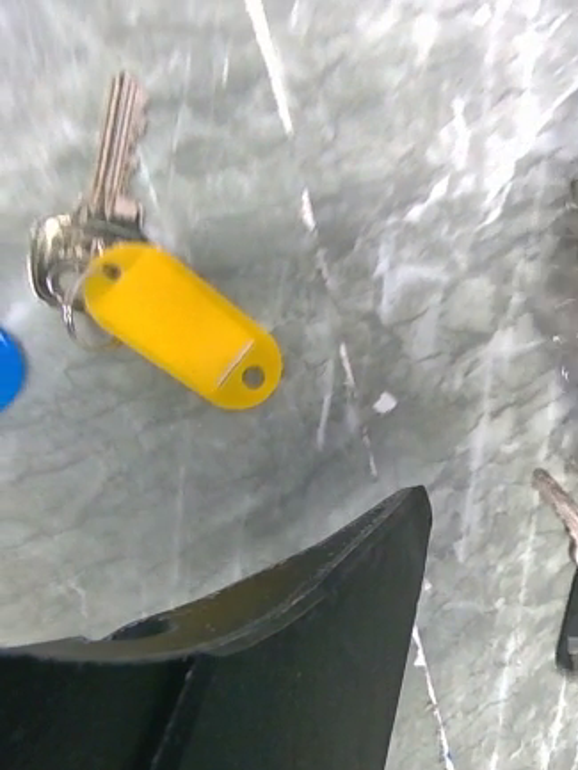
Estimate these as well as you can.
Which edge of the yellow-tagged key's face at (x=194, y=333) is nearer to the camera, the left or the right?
the left edge
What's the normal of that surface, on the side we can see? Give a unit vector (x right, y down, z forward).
(0.44, 0.12, -0.89)
